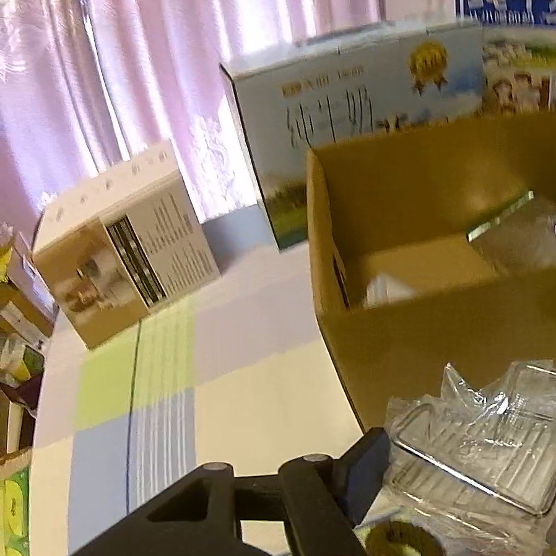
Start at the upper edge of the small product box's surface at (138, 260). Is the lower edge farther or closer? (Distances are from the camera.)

farther

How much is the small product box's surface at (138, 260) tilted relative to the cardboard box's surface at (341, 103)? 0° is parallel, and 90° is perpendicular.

4 degrees

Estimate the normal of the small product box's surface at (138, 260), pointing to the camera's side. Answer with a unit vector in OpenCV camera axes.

x=0.34, y=0.50, z=-0.79

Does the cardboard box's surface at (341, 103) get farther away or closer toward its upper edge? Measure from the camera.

closer

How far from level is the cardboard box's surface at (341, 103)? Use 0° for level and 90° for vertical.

89 degrees

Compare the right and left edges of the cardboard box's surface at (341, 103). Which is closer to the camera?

left

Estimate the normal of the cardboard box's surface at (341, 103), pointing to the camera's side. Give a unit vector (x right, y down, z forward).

x=0.27, y=0.53, z=-0.80

